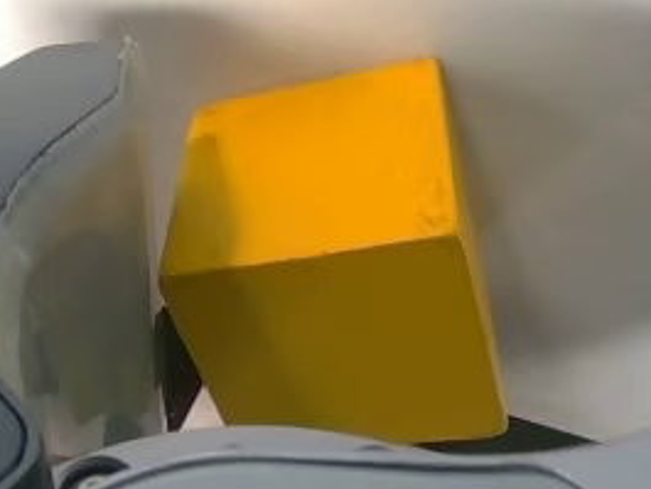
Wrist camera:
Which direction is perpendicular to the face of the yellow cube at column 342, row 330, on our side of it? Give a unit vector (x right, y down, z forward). [0.02, 0.65, -0.76]
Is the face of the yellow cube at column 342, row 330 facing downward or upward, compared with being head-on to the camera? Down.
